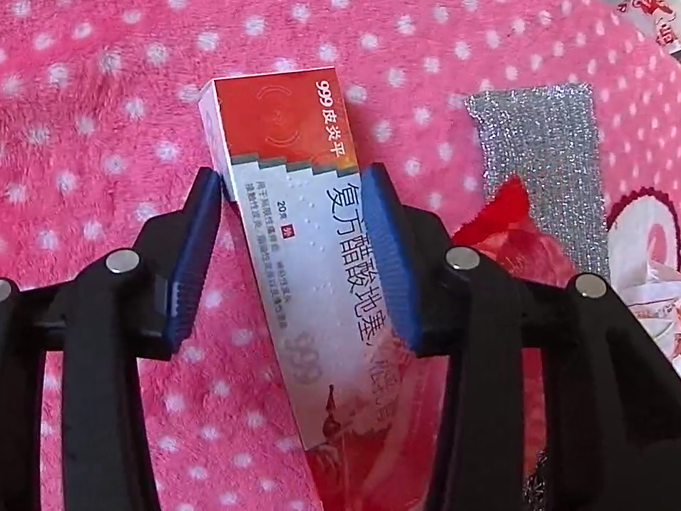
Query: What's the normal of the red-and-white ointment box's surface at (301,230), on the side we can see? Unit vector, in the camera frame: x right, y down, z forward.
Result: (0.40, 0.10, -0.91)
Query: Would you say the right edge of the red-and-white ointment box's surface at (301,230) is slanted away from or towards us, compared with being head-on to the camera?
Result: Away
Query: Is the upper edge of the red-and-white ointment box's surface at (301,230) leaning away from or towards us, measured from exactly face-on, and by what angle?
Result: Towards by 3°
